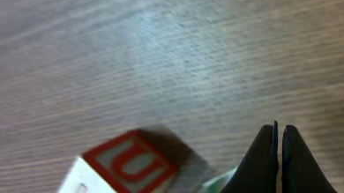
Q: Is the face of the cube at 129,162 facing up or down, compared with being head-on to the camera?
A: Up.
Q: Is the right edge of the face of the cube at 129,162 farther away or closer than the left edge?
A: Farther away.
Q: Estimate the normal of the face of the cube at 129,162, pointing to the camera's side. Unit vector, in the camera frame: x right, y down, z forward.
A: (0.43, -0.75, -0.49)
